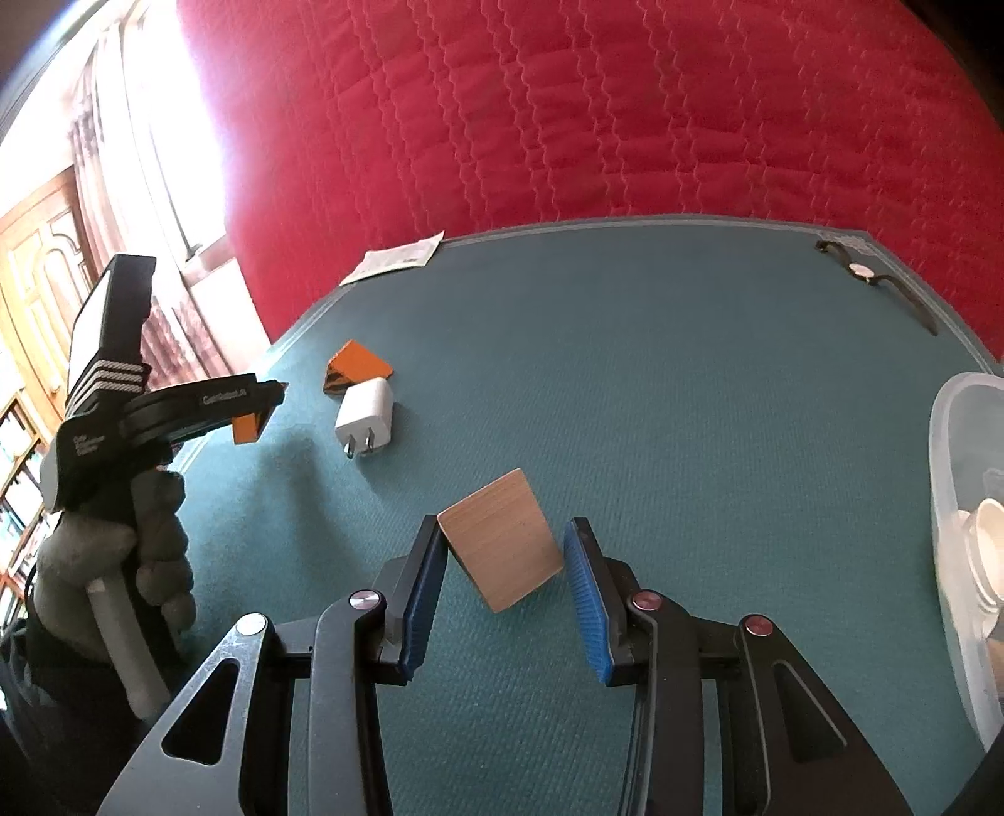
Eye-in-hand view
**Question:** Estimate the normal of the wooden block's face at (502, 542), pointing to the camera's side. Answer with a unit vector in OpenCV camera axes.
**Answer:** (0.28, -0.17, -0.95)

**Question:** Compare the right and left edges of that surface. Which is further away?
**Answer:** The right edge

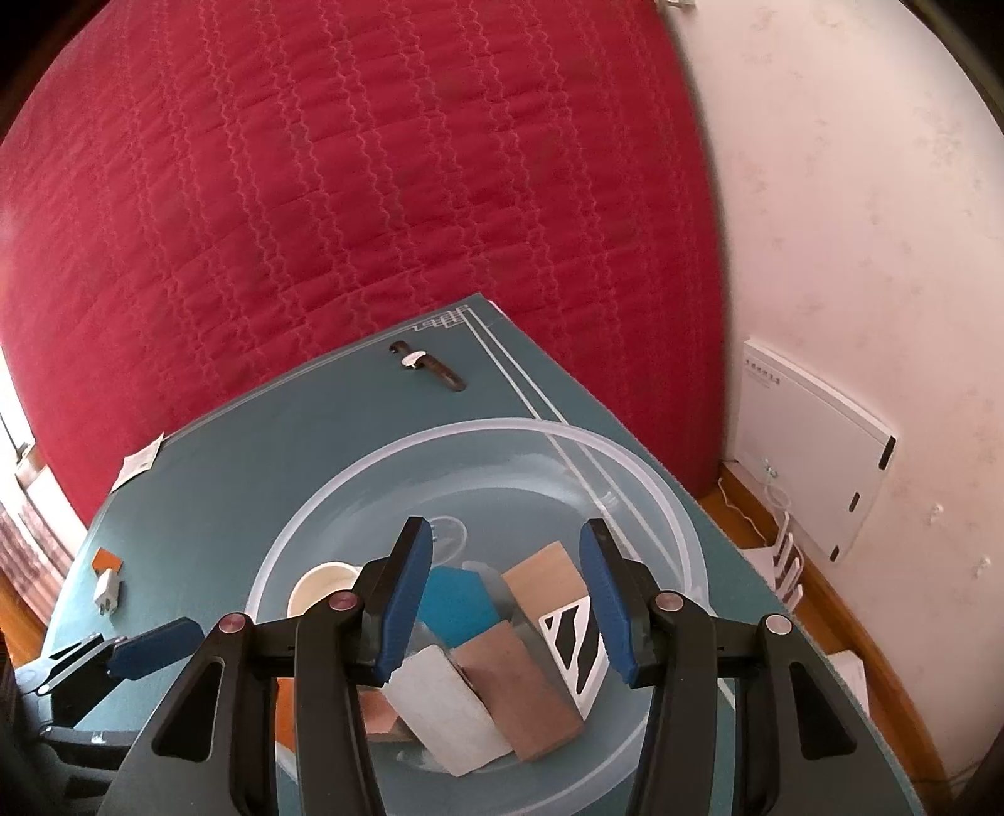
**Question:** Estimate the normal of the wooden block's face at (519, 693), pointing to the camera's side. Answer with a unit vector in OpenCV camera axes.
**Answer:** (-0.26, -0.78, -0.57)

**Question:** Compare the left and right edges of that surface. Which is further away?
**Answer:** The left edge

